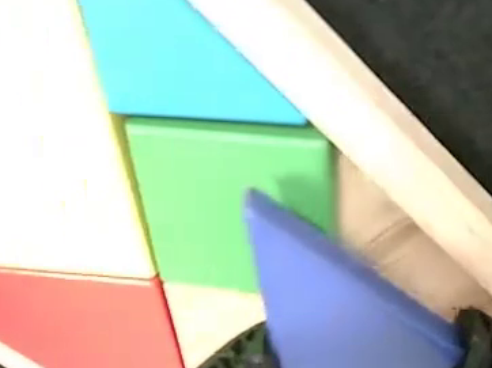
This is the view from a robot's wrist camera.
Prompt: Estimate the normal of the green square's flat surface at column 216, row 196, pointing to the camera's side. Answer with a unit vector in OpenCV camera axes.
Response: x=-0.27, y=0.51, z=-0.82

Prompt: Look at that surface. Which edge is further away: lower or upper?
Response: The lower edge.

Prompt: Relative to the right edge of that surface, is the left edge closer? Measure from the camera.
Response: No.

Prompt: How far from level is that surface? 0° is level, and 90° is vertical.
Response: 1°.

